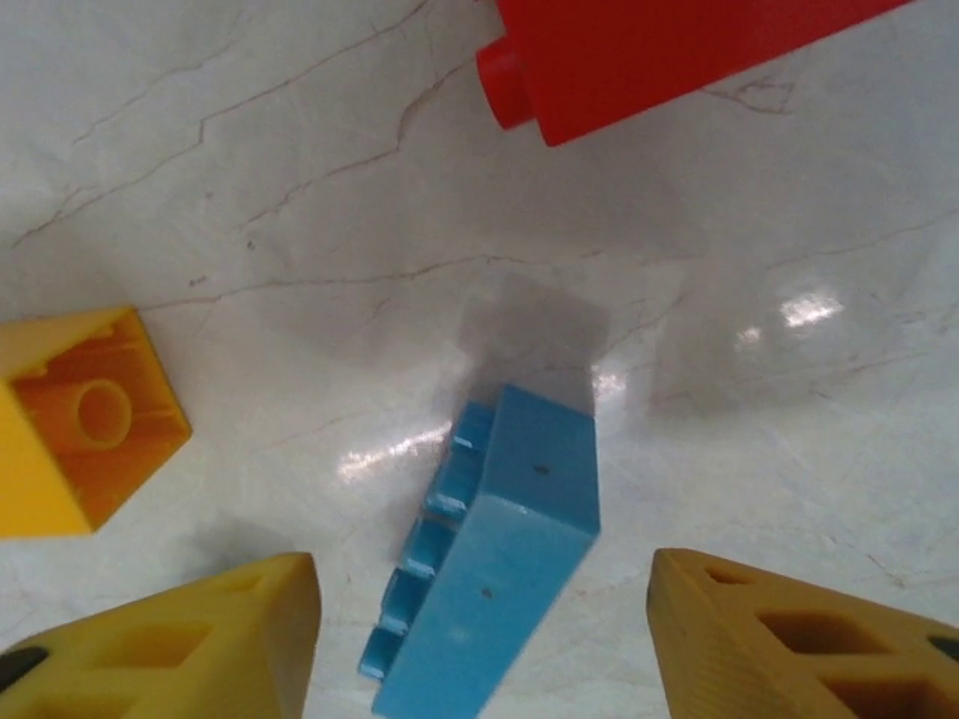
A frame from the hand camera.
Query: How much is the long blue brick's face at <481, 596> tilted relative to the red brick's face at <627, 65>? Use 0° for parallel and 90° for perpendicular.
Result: 7°.
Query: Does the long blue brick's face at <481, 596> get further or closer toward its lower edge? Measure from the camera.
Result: Further.
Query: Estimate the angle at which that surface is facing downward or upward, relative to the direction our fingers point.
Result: Down by 2°.
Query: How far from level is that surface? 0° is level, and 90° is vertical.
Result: 1°.
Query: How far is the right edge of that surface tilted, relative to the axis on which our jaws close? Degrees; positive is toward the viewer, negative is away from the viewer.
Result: 9
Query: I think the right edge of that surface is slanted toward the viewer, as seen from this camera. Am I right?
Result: Yes.
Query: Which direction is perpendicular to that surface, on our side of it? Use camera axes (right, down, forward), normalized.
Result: (-0.15, 0.46, -0.88)
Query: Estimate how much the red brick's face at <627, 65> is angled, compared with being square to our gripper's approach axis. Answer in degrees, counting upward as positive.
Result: -8
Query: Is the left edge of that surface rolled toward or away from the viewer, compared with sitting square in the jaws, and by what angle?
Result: Away by 9°.
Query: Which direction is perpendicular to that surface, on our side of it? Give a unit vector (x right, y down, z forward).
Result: (-0.14, 0.56, -0.82)
